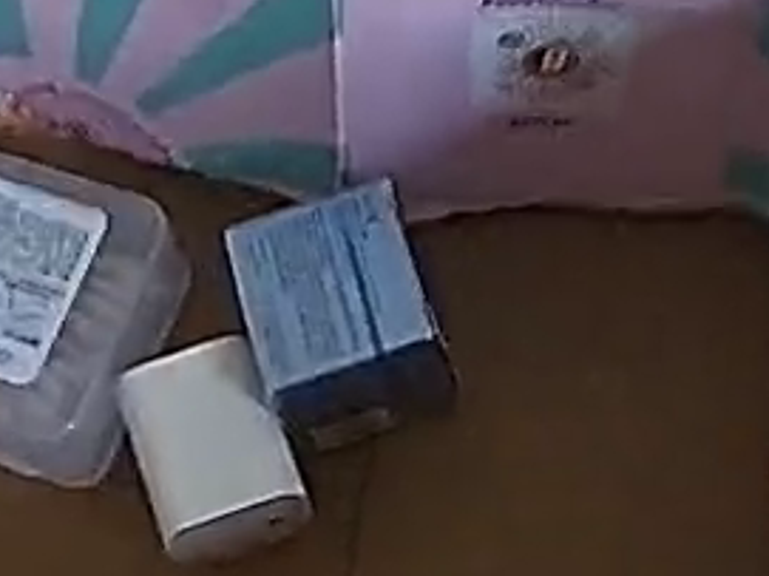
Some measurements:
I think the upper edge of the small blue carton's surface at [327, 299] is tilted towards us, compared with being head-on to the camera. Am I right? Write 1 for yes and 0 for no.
0
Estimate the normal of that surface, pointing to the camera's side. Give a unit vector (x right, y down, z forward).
x=-0.17, y=-0.42, z=-0.89
